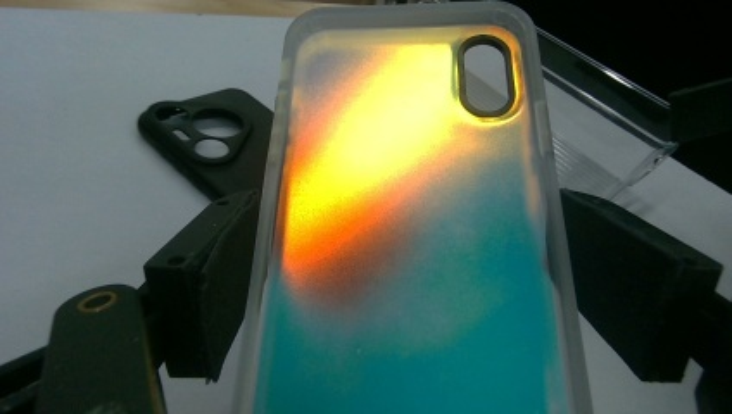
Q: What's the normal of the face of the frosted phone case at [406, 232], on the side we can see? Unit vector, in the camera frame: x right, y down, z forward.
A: x=-0.08, y=-0.26, z=-0.96
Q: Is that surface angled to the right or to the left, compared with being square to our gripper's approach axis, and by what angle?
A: 6 degrees left
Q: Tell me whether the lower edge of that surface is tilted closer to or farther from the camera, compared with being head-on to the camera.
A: closer
